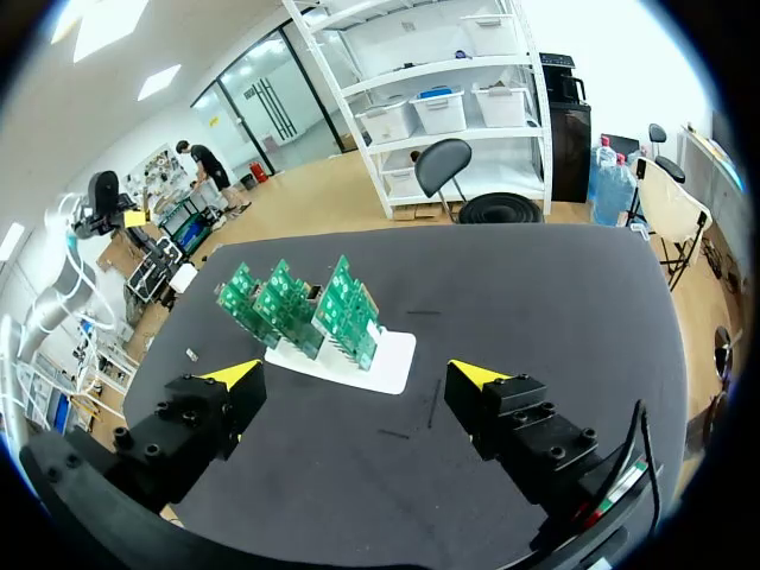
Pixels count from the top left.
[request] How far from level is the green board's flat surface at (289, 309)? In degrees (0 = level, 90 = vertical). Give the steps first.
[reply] Normal (right, down, forward): [0.90, 0.03, -0.43]
Up: [-0.32, -0.63, -0.71]
Result: 90°
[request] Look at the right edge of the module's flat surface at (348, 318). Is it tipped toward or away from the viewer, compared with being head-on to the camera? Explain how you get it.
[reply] Normal (right, down, forward): [0.91, 0.02, -0.41]
Result: Away from the viewer
